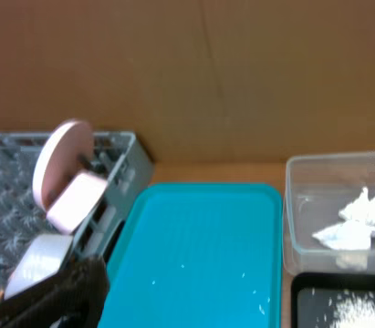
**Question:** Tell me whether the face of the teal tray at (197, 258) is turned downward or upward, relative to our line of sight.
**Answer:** Upward

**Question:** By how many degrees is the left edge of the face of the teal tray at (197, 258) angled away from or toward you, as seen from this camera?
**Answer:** Away from me by 16 degrees

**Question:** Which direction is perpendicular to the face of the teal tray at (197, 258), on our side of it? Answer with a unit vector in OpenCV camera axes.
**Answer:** (-0.26, -0.69, -0.68)

